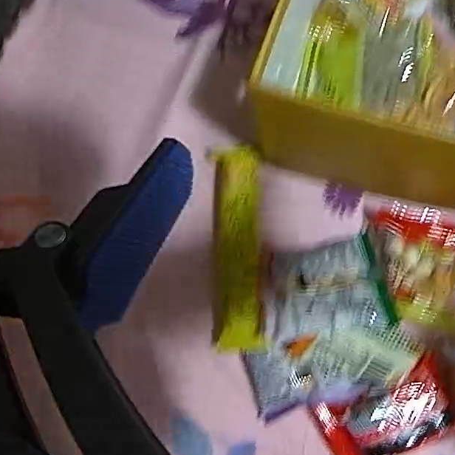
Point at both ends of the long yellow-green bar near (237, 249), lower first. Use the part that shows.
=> (240, 351) and (238, 146)
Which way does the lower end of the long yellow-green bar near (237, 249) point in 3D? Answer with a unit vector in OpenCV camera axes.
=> [-0.04, 0.98, -0.19]
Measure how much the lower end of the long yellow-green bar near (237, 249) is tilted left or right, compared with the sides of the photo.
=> 0 deg
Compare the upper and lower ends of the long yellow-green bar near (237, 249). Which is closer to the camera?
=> lower
